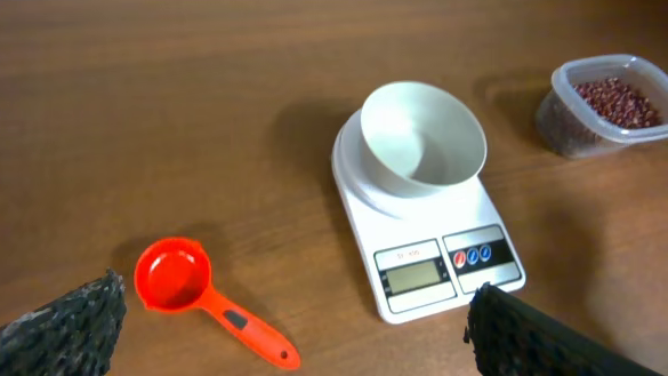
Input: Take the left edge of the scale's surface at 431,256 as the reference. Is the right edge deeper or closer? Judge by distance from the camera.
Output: deeper
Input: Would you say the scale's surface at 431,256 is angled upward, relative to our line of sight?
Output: yes
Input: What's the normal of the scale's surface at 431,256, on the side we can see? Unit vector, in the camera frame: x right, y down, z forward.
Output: [0.24, -0.39, -0.89]
